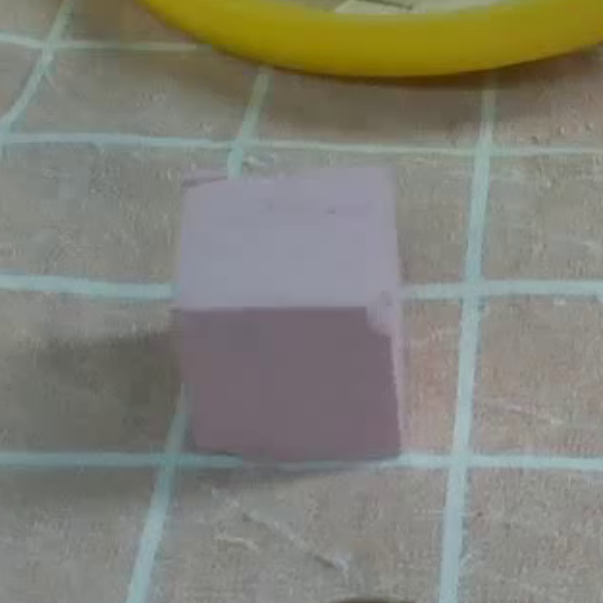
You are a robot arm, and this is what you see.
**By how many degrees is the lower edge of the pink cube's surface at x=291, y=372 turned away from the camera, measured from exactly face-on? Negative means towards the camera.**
45

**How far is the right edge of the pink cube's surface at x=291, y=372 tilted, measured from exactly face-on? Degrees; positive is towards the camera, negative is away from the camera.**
8

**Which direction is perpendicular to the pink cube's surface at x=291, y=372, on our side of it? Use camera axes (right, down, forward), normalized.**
(-0.09, 0.68, -0.73)

